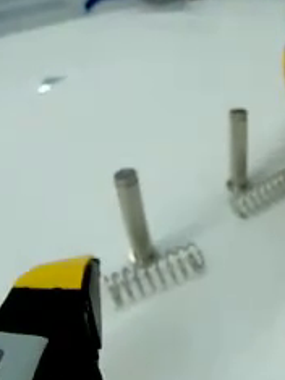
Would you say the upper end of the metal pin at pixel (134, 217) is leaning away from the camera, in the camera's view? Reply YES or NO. NO
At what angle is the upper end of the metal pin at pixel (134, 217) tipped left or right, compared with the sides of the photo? 13° left
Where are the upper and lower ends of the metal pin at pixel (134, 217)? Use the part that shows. (123, 168) and (146, 266)
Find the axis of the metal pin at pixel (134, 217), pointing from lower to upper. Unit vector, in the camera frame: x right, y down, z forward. (-0.13, -0.78, -0.61)
